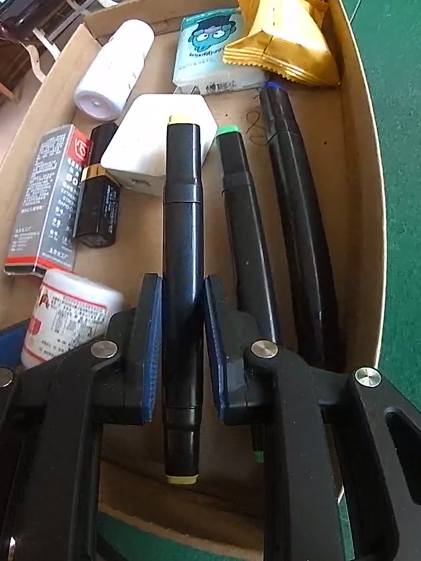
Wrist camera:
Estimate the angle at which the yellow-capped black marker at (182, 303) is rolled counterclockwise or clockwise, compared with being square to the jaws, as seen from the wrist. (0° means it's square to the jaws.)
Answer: 0 degrees
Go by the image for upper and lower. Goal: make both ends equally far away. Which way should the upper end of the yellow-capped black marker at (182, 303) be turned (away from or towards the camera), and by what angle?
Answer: Turn it 2 degrees towards the camera
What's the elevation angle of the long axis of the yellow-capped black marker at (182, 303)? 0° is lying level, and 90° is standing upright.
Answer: 11 degrees
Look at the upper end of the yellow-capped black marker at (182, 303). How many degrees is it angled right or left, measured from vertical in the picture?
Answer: 0 degrees
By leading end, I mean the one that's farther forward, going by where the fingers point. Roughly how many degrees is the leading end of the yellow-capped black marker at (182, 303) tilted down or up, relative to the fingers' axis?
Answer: 57 degrees up
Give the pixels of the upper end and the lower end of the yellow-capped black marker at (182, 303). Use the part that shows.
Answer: (182, 121) and (182, 482)
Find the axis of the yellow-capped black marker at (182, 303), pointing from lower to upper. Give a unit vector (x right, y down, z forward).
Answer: (-0.02, -1.00, 0.09)
